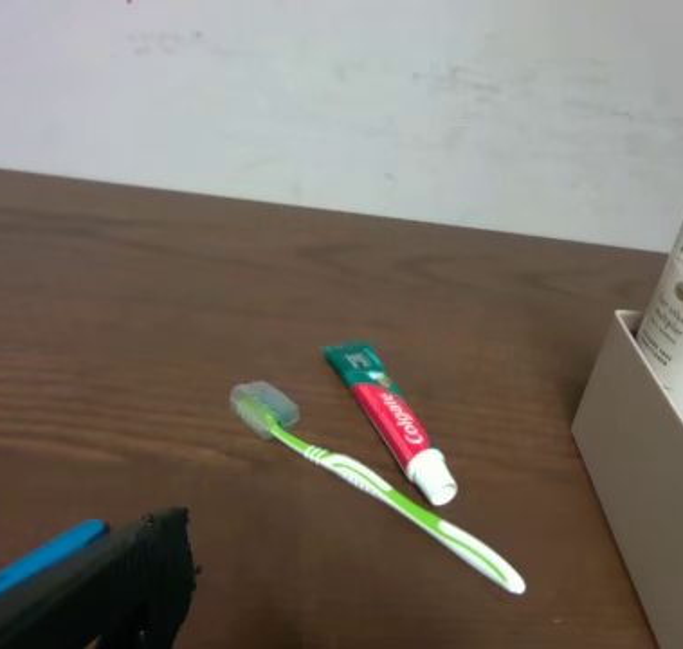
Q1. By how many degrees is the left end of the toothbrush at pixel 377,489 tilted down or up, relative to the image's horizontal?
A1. 33 deg up

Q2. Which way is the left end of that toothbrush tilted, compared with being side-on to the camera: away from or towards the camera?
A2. away

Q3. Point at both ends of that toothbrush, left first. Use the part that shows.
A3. 230,393 and 526,585

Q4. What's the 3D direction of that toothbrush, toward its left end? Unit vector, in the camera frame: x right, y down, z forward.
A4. (-0.75, -0.41, 0.52)

